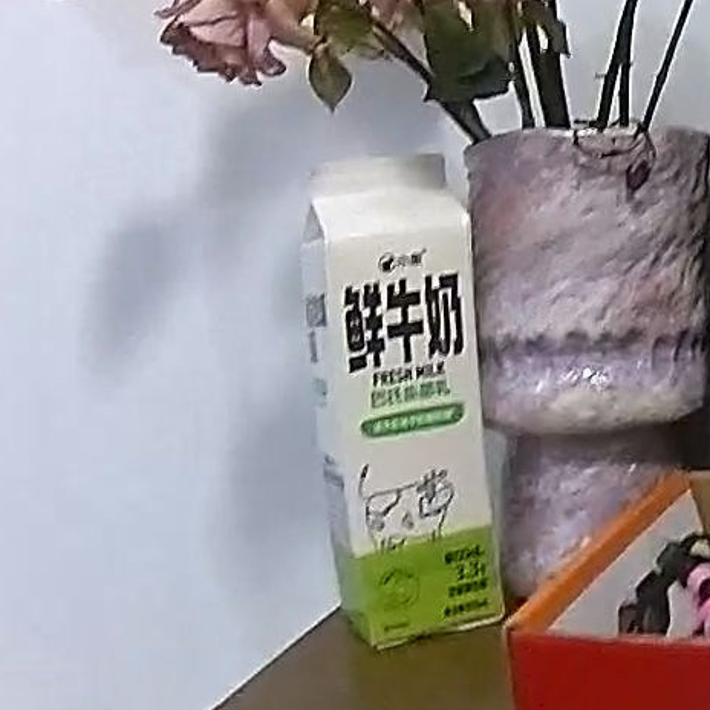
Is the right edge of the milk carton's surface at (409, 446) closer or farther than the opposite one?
Farther.

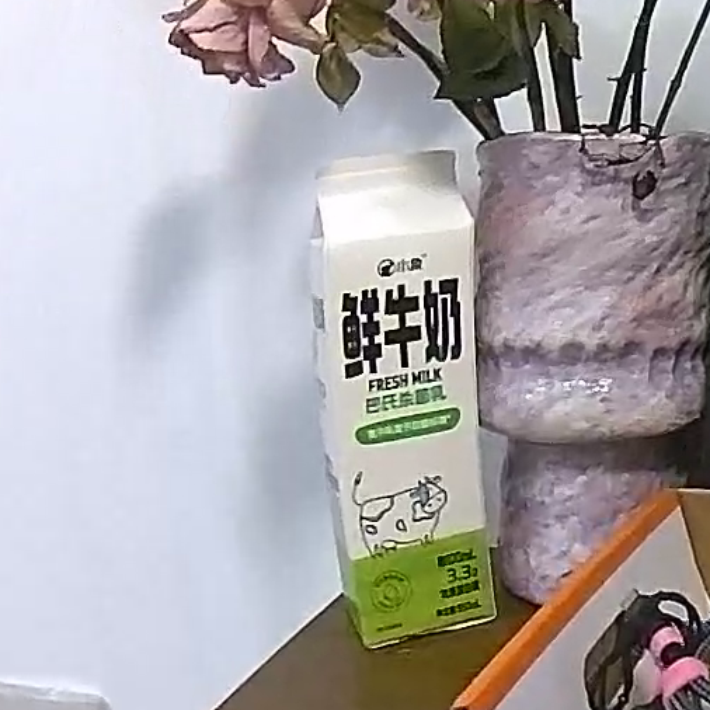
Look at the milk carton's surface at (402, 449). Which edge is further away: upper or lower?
Lower.

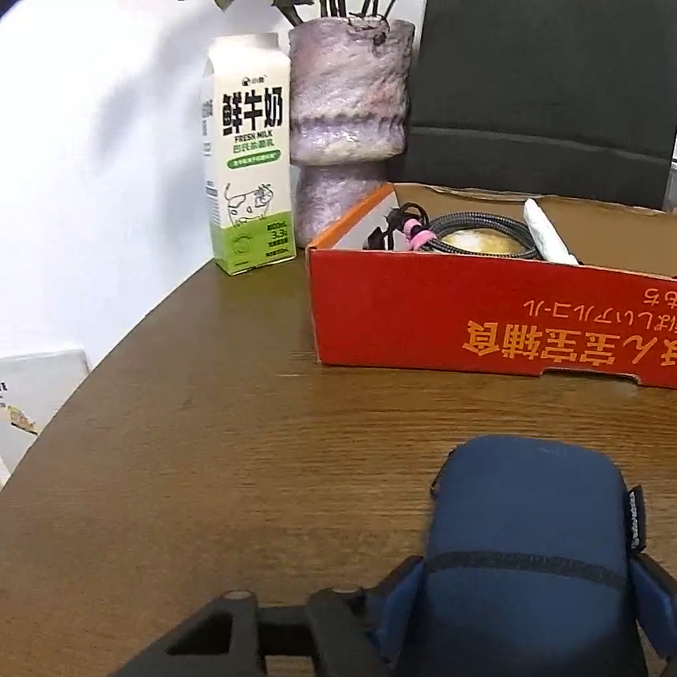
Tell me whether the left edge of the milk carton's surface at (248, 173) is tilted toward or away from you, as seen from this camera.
Toward.

